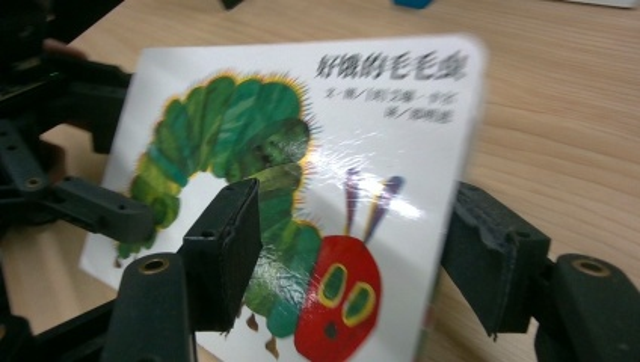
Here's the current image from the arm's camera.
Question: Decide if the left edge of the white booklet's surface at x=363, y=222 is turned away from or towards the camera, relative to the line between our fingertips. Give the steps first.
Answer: Normal (right, down, forward): x=-0.45, y=-0.24, z=-0.86
Line between the fingertips: x=1.00, y=0.01, z=0.01
Result: Away from the camera

